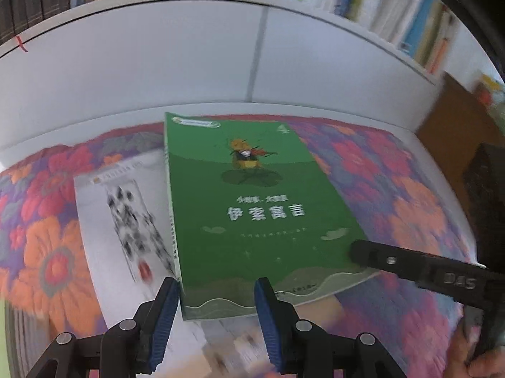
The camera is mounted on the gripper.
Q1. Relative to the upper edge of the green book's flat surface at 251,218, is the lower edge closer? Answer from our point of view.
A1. Yes

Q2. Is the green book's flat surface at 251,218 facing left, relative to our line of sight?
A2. No

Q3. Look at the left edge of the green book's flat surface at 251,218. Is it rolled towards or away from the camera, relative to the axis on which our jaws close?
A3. Towards

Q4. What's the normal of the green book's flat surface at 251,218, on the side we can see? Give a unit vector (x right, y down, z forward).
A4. [0.30, -0.68, -0.67]

